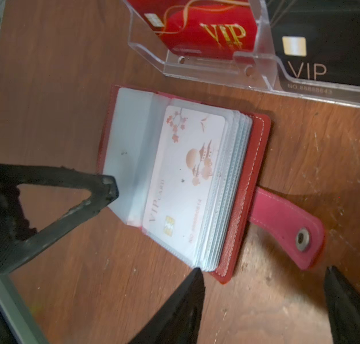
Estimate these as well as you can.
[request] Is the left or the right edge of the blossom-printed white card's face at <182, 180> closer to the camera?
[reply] right
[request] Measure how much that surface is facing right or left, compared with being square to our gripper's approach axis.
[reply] 28 degrees left
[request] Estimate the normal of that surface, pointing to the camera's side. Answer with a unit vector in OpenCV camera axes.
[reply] [-0.74, -0.03, -0.67]
